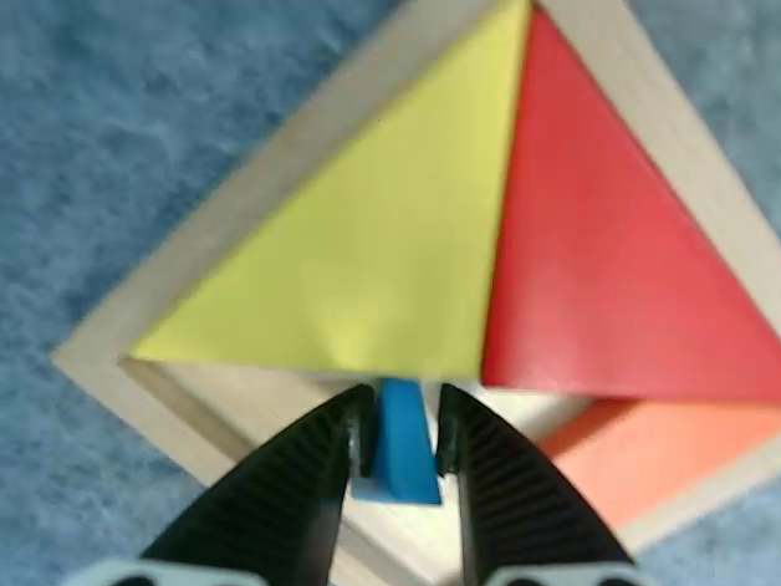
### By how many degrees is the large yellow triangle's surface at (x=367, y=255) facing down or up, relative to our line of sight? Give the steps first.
Normal (right, down, forward): (-0.09, 0.37, -0.92)
Result: 18 degrees down

